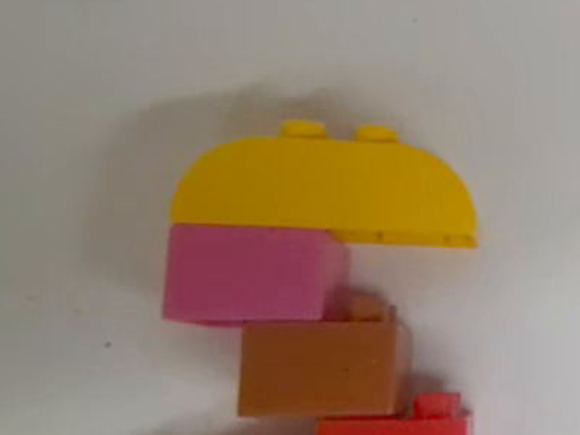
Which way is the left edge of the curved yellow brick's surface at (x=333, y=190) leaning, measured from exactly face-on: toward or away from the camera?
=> away
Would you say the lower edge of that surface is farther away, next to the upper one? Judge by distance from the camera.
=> no
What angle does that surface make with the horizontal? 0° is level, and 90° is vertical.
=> 2°
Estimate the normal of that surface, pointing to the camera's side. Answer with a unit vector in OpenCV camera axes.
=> x=-0.19, y=-0.16, z=-0.97
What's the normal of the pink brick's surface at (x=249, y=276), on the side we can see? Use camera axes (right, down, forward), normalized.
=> x=-0.20, y=-0.15, z=-0.97
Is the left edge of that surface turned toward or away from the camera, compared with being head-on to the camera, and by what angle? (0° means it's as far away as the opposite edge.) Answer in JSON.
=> {"direction": "away", "degrees": 14}
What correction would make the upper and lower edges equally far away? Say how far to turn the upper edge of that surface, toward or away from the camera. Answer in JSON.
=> {"turn": "toward", "degrees": 6}
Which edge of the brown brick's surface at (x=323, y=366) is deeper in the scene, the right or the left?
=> left
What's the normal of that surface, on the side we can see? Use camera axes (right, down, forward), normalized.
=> x=-0.22, y=-0.15, z=-0.96
